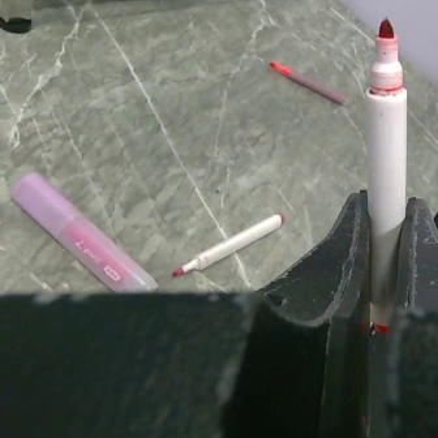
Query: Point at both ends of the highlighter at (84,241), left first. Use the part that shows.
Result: (18,180) and (145,298)
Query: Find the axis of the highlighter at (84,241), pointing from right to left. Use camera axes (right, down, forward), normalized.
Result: (-0.70, -0.69, 0.17)
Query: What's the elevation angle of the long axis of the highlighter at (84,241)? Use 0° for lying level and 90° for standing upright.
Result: 1°
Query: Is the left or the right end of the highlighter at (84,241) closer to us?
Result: The right end
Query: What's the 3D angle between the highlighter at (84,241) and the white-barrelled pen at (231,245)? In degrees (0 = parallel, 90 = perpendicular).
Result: 79°
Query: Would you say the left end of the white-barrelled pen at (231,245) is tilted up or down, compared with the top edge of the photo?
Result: Down
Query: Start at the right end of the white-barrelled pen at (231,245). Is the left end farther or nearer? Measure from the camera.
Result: Nearer
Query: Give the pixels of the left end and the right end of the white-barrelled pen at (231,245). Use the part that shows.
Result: (174,275) and (284,218)
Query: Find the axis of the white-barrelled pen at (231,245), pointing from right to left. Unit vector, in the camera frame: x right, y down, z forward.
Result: (-0.75, 0.35, -0.56)
